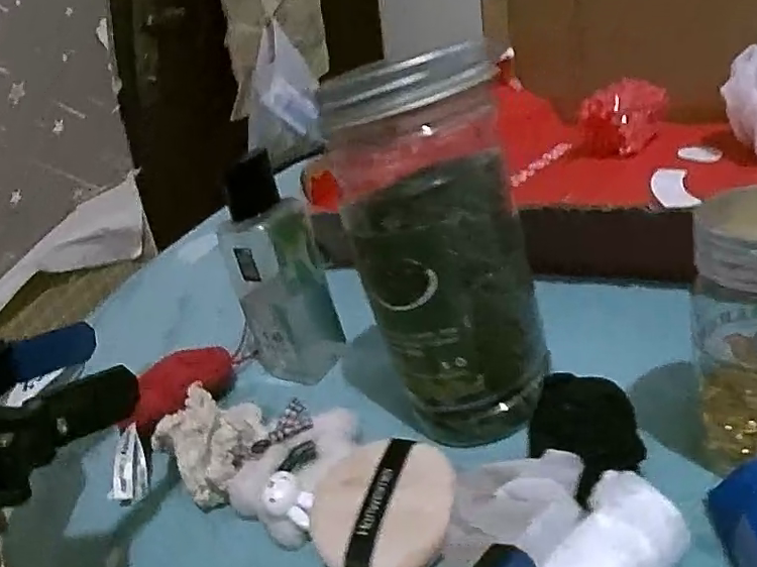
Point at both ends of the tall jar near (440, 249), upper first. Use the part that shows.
(400, 55) and (501, 438)
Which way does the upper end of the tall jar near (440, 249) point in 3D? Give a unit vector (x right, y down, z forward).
x=-0.33, y=-0.87, z=-0.36
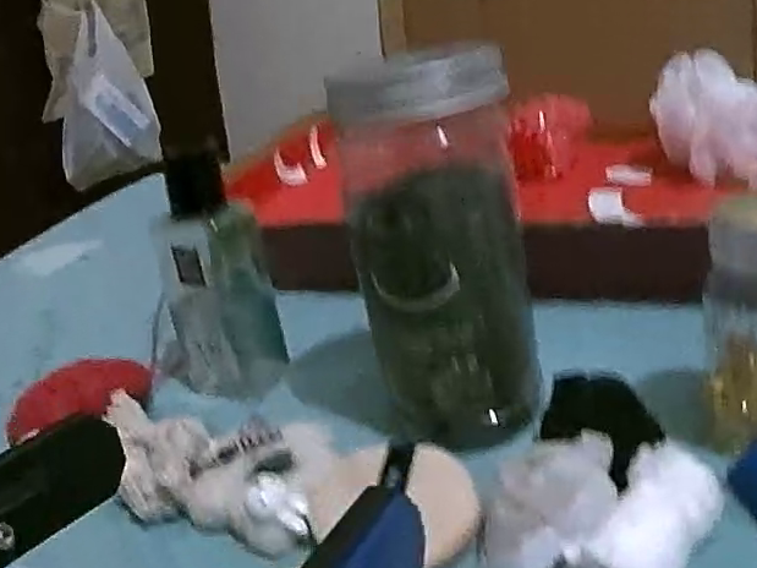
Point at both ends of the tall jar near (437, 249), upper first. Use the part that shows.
(415, 50) and (474, 447)
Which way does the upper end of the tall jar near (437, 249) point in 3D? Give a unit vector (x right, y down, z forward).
x=-0.18, y=-0.91, z=-0.36
